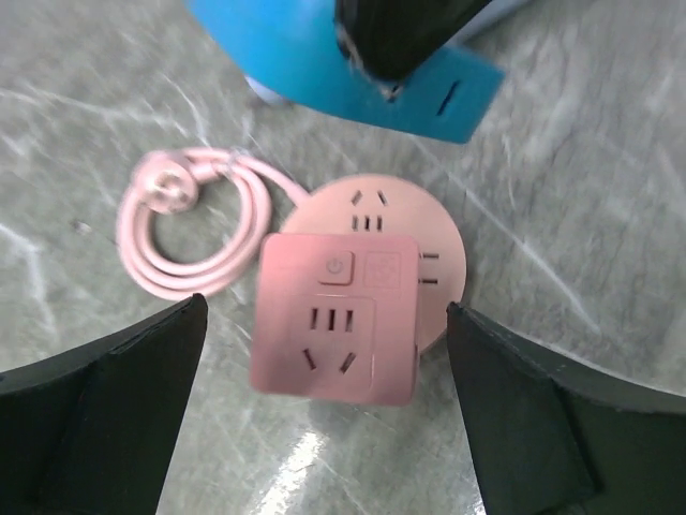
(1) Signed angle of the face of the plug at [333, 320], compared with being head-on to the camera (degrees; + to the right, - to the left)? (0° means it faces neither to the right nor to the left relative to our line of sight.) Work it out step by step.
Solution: Normal (right, down, forward): (-0.19, -0.22, -0.96)
Result: -12
